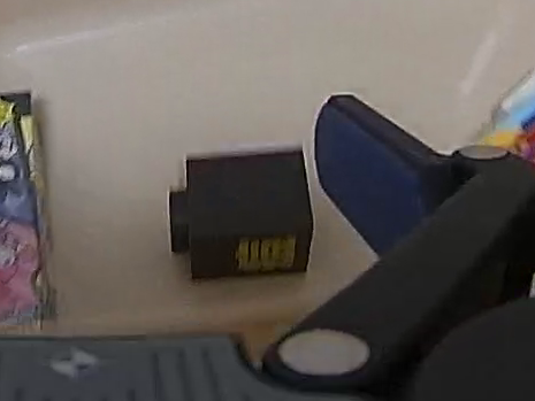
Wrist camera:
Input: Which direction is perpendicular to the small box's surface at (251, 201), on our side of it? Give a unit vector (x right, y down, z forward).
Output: [0.03, -0.53, -0.85]
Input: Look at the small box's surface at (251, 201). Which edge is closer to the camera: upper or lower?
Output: lower
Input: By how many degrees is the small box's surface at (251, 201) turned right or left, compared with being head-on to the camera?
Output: right by 1°
